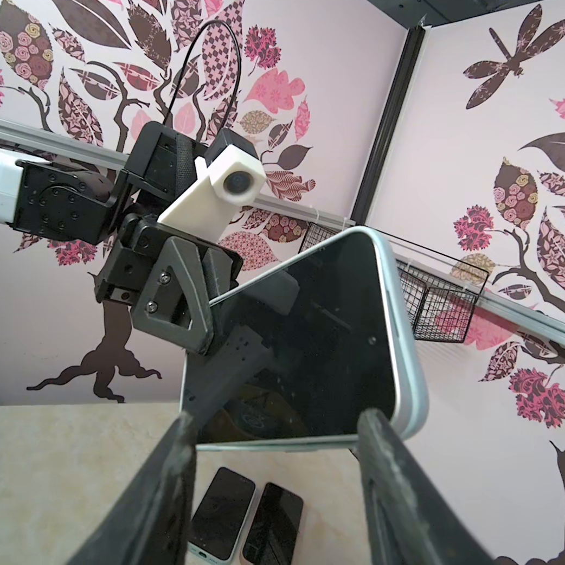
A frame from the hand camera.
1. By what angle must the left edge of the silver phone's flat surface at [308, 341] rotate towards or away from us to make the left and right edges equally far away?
Turn it towards us by 47 deg.
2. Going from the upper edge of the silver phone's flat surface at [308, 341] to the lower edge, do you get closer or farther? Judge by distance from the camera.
Closer.
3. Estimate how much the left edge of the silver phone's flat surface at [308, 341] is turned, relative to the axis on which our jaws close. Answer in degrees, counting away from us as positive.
50
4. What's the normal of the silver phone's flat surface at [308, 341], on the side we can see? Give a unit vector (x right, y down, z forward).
x=-0.77, y=-0.24, z=-0.60
